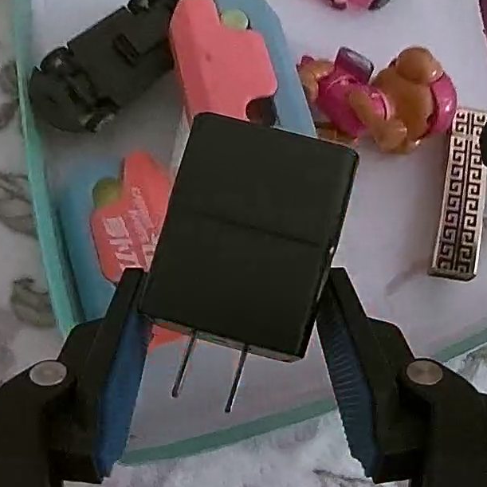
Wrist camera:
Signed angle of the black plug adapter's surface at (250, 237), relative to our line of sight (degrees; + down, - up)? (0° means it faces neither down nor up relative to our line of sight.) -11
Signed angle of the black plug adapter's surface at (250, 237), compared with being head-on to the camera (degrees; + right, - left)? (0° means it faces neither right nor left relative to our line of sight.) 1
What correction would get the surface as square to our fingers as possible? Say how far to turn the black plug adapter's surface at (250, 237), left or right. Turn it 3° right.
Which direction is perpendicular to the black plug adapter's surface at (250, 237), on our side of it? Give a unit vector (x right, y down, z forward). (0.00, -0.17, -0.98)
